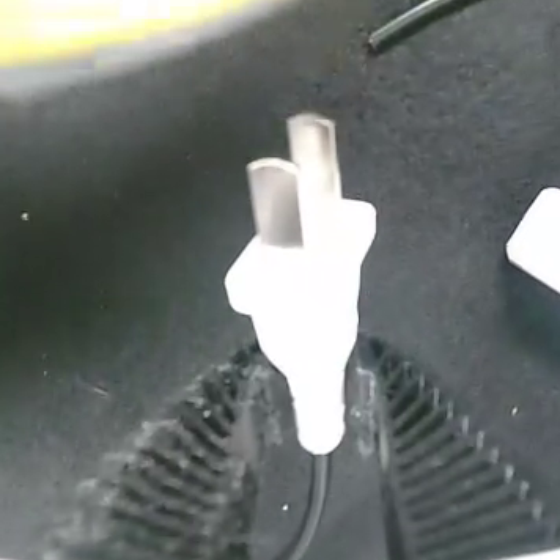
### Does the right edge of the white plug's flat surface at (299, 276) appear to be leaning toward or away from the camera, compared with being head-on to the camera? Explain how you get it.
Normal (right, down, forward): [-0.26, 0.32, -0.91]
Result: Toward.

